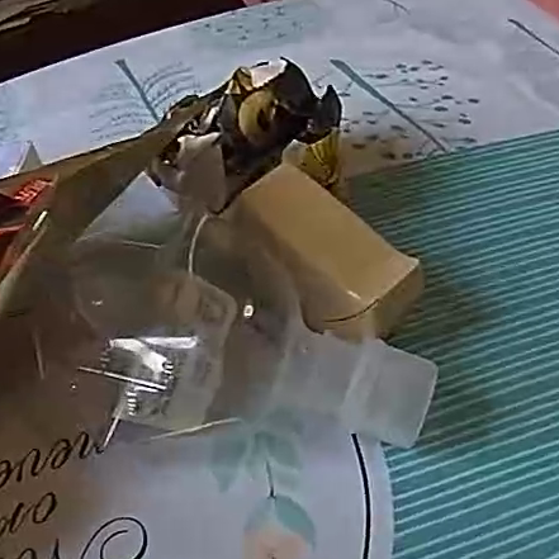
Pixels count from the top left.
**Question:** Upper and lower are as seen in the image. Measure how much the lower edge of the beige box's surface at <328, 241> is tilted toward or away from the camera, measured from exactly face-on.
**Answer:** 37 degrees toward

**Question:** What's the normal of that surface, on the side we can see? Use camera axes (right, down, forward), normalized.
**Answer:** [0.07, -0.55, -0.83]

